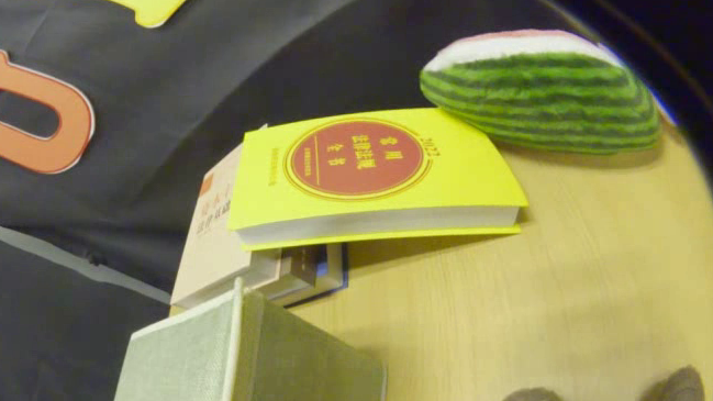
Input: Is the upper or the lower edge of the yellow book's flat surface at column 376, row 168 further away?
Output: upper
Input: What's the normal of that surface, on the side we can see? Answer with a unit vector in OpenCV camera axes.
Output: x=-0.15, y=-0.69, z=-0.71
